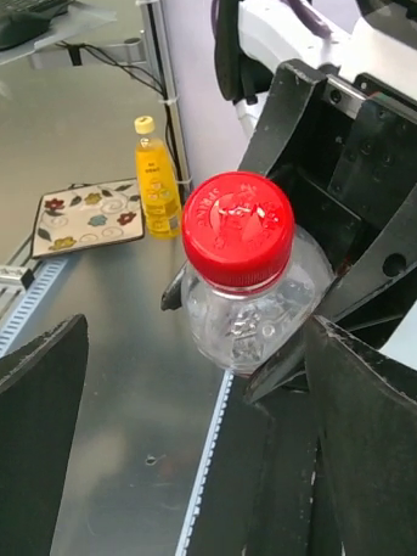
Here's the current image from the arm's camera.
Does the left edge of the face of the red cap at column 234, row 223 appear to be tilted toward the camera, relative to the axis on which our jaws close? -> No.
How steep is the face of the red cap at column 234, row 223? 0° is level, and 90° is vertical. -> 25 degrees.
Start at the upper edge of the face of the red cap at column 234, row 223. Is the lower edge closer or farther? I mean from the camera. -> Closer.
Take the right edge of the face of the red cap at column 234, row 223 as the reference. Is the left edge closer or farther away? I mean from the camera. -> Farther away.
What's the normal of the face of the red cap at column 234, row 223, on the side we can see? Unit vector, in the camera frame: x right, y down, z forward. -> [-0.23, -0.35, -0.91]
